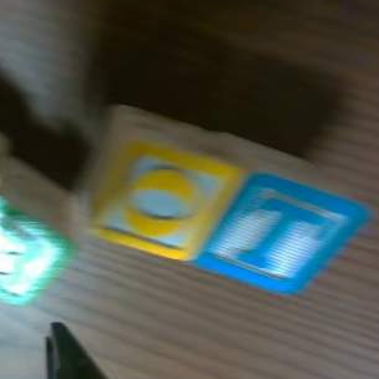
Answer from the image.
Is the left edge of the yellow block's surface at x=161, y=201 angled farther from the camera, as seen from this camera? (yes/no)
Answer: No.
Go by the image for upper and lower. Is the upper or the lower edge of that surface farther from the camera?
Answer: Lower.
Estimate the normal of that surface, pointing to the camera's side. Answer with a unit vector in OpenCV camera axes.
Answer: x=0.24, y=0.41, z=-0.88
